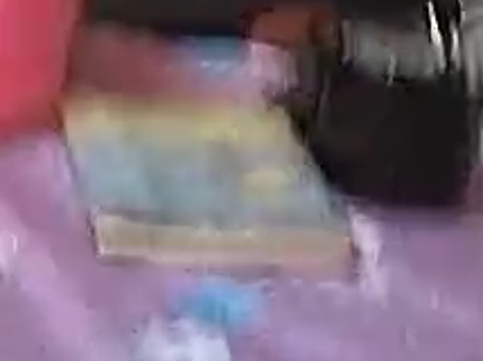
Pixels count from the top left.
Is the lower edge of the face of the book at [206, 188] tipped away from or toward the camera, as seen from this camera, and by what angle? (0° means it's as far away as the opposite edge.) 66° toward the camera.
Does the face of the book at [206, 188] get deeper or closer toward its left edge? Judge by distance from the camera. Closer.
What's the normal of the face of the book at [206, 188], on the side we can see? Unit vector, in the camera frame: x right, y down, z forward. (0.18, -0.90, -0.40)
